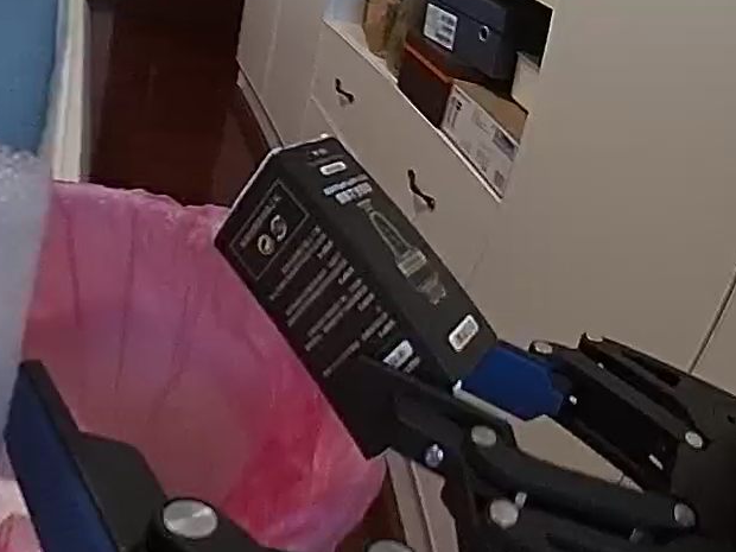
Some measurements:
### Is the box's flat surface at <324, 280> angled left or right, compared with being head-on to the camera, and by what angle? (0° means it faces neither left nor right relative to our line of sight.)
25° left.

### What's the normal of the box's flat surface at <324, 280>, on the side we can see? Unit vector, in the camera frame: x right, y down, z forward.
[-0.36, 0.15, -0.92]

